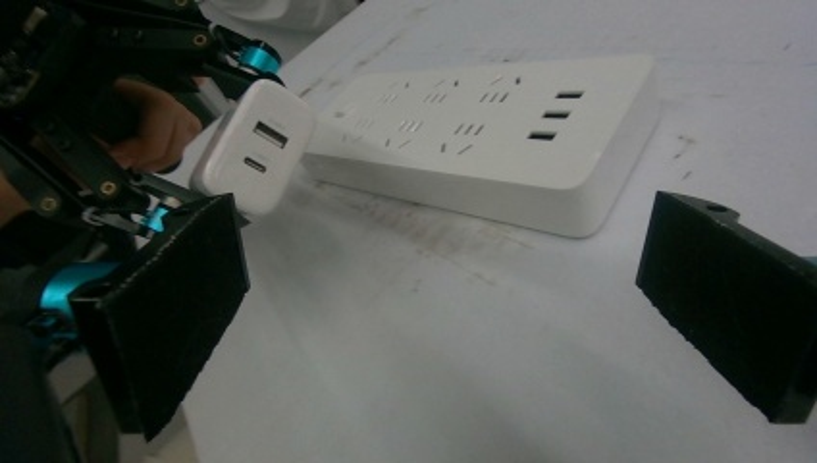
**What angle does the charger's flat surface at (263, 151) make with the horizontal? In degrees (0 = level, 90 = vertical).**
72°

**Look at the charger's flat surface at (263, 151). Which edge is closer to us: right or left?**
left

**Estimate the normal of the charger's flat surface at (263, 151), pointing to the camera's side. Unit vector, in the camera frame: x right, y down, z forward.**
x=0.53, y=-0.01, z=-0.85

